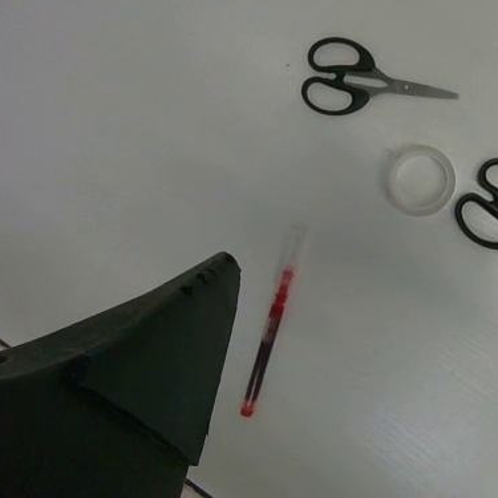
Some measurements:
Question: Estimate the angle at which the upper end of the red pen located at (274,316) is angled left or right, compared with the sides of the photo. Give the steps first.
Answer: Ends: upper (300,225); lower (246,416)
Result: Right by 16 degrees

